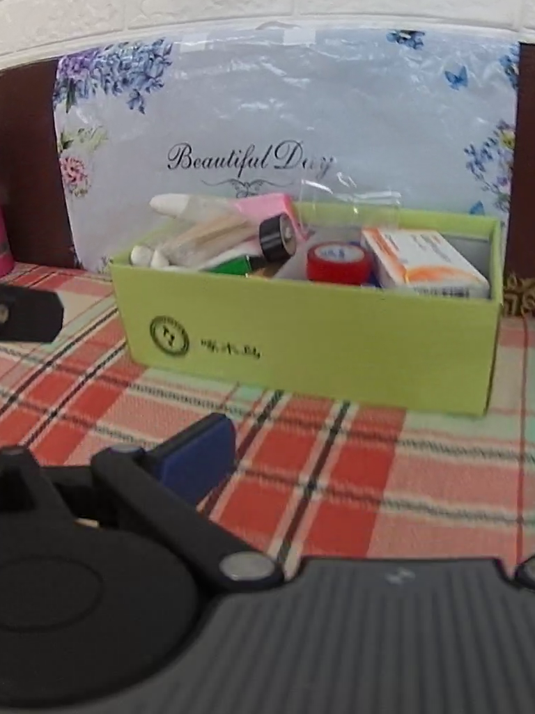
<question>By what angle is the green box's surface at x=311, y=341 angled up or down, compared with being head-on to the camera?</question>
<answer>35 degrees down.</answer>
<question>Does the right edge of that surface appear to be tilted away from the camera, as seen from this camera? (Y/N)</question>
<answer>N</answer>
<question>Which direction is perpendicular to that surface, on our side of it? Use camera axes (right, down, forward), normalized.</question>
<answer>x=-0.37, y=0.57, z=-0.73</answer>
